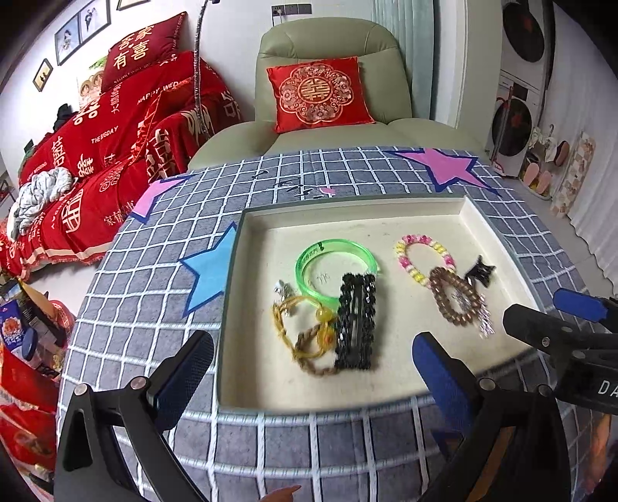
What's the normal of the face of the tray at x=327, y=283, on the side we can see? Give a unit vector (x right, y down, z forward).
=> x=-0.07, y=-0.68, z=-0.73
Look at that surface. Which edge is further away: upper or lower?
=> the upper edge
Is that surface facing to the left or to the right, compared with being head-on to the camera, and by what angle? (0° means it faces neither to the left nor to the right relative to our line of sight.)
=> 1° to the left
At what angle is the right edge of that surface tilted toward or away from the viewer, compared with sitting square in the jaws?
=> 4° toward the viewer
